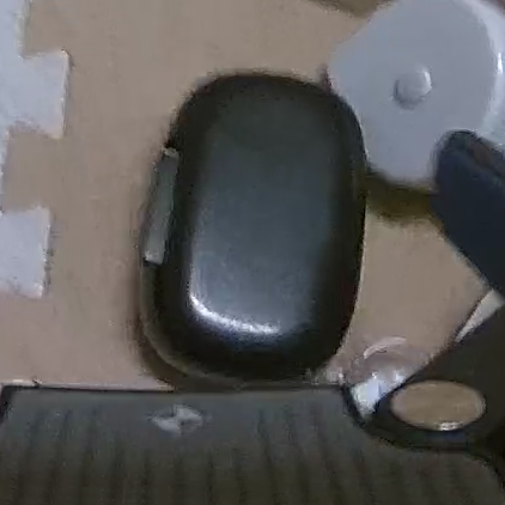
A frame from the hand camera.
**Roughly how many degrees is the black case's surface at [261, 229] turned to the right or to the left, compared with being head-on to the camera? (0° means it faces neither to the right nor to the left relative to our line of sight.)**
9° right

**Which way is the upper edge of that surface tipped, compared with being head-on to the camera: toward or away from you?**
away

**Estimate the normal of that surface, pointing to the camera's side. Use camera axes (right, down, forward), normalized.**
x=0.15, y=-0.26, z=-0.96

